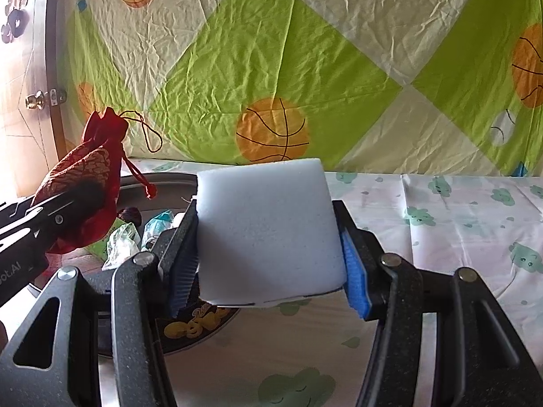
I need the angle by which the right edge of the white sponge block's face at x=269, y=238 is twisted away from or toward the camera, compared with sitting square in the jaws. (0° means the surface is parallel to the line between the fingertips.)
toward the camera by 5 deg

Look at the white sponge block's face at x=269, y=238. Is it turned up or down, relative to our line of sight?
up

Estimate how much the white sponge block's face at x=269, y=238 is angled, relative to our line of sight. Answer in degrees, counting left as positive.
4

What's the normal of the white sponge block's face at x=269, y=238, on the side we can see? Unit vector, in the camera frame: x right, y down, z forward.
[-0.07, -0.39, -0.92]

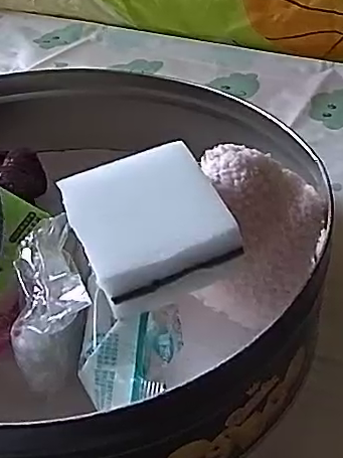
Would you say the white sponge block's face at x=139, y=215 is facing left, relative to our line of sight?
yes

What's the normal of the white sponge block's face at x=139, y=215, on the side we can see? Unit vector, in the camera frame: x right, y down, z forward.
[-0.20, -0.62, -0.76]

